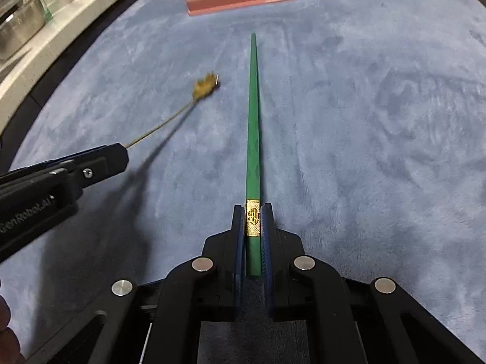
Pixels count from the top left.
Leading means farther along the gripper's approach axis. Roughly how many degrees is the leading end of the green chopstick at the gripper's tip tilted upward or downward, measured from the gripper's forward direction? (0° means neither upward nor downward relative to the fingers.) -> 34° upward
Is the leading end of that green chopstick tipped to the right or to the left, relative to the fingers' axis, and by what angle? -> 0°
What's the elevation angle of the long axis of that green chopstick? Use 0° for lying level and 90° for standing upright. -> 5°
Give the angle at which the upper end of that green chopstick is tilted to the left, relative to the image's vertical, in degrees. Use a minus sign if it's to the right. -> 0
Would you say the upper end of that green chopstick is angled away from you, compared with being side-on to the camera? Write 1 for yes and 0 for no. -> 1
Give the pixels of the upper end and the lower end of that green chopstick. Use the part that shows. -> (253, 33) and (253, 276)
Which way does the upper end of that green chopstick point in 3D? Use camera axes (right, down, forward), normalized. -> x=0.03, y=-0.83, z=0.55
